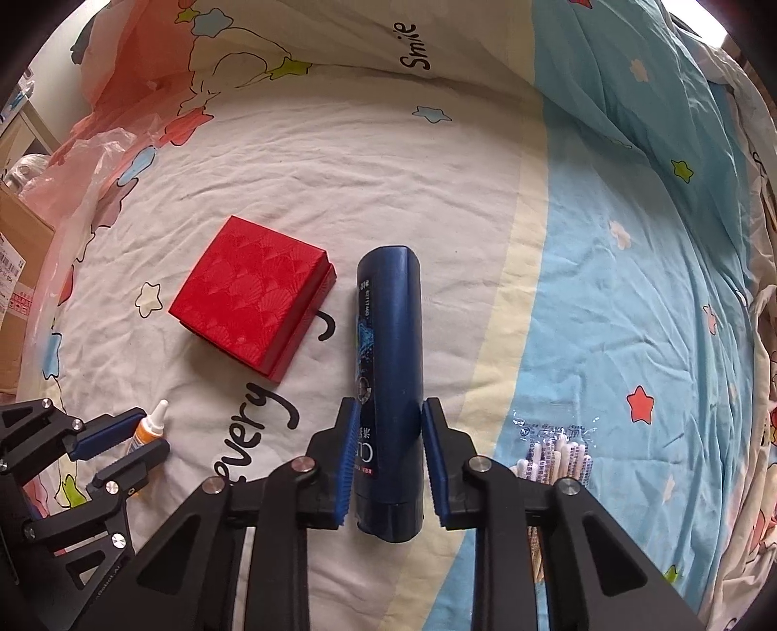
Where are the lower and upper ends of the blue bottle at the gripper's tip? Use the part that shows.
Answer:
(394, 543) and (385, 245)
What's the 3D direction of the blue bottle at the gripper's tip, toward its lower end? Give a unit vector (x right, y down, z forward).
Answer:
x=0.03, y=0.97, z=-0.25
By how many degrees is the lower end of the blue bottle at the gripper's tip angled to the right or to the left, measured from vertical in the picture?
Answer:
to the right by 2°
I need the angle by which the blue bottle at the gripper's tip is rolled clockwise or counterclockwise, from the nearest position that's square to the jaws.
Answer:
counterclockwise by 2°
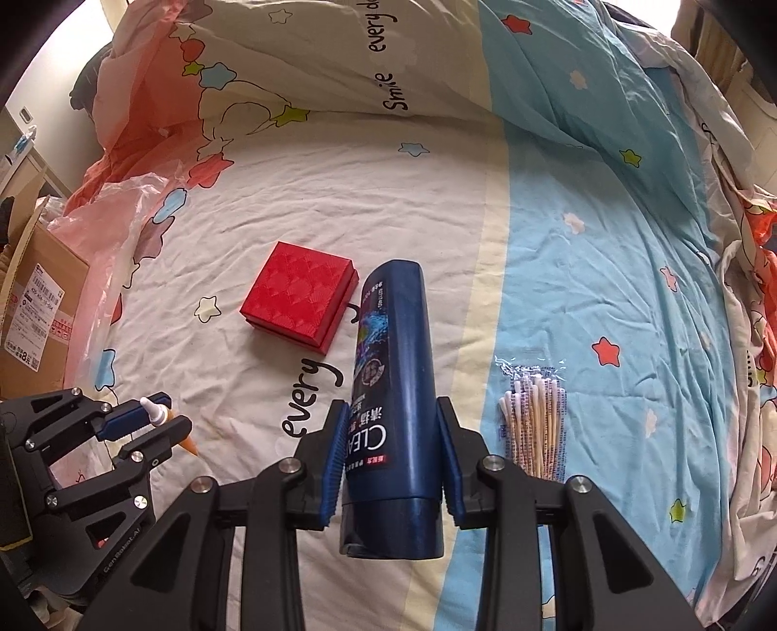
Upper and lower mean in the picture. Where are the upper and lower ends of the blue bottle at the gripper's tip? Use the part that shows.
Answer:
(391, 259) and (395, 559)
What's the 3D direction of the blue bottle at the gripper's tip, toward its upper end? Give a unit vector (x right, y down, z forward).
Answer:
x=-0.01, y=-0.73, z=0.69
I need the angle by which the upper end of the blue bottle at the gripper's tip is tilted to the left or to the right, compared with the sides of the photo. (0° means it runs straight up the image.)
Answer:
to the left by 1°
